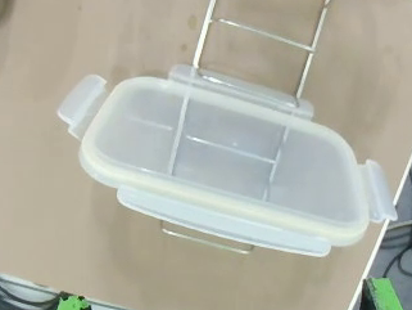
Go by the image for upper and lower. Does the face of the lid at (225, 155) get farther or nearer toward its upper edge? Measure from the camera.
Farther

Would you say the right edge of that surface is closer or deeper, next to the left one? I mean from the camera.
Deeper

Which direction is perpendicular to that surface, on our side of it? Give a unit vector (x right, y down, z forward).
[0.24, -0.83, -0.50]

